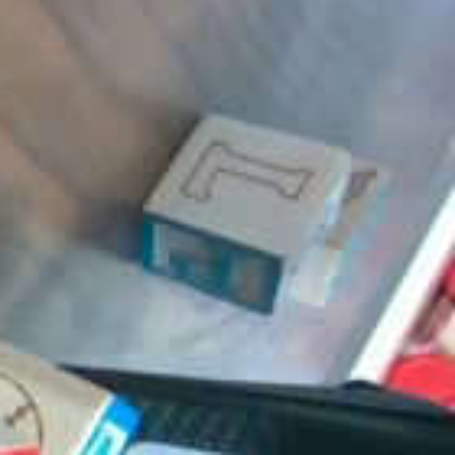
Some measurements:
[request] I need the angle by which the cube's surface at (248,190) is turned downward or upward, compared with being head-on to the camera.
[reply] 31 degrees upward.
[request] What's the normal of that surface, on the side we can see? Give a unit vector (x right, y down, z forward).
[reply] [-0.03, -0.50, -0.87]
